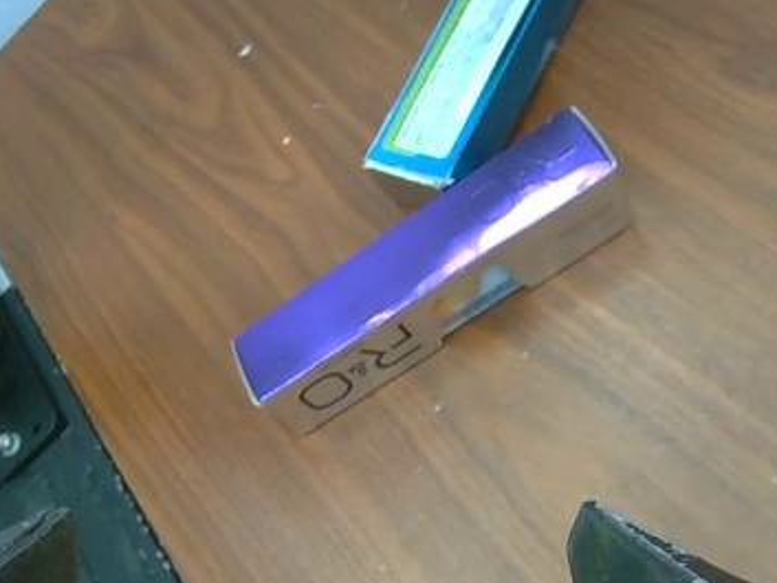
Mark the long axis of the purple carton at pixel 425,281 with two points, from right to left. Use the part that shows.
610,153 and 254,401
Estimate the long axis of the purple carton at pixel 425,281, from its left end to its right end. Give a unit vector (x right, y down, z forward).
[0.82, -0.57, -0.11]
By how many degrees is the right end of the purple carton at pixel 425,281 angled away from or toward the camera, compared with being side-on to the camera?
4 deg toward the camera.
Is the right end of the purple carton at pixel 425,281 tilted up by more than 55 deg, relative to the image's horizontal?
No.
